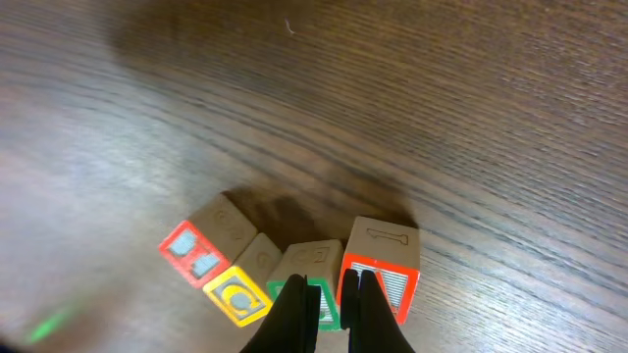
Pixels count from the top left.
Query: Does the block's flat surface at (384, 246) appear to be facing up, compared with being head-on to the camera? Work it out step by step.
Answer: Normal (right, down, forward): [0.06, -0.89, -0.44]
Result: Yes
